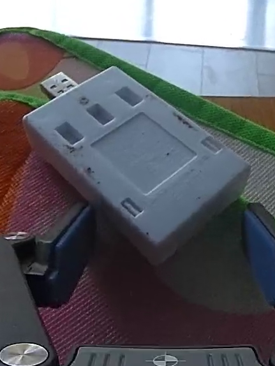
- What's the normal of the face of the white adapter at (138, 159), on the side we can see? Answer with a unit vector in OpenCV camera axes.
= [0.02, -0.53, -0.85]
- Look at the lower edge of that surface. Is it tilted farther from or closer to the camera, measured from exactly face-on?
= Closer
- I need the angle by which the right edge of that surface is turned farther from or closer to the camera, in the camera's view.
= Farther by 1°
